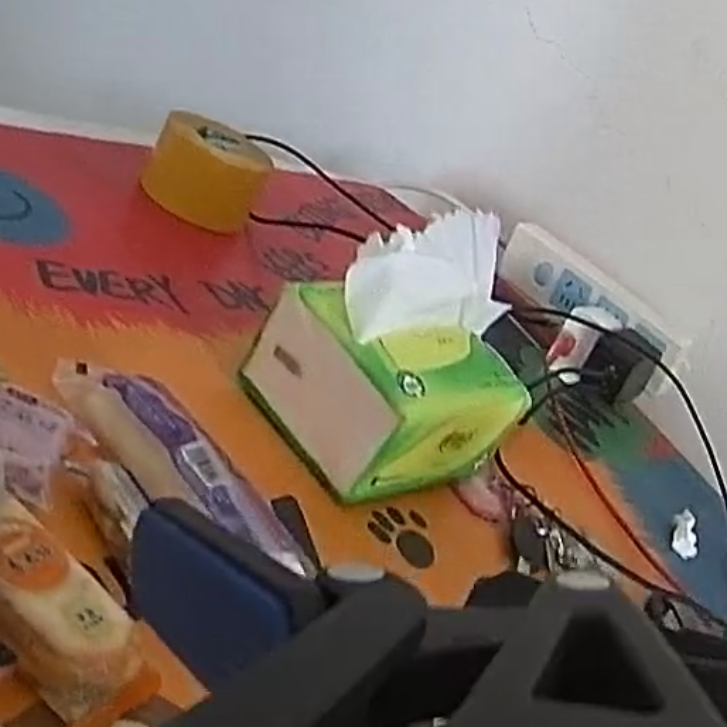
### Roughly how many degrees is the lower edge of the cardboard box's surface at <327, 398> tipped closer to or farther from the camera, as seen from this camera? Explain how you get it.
Normal (right, down, forward): (-0.59, 0.03, -0.81)
Result: farther from the camera by 3 deg

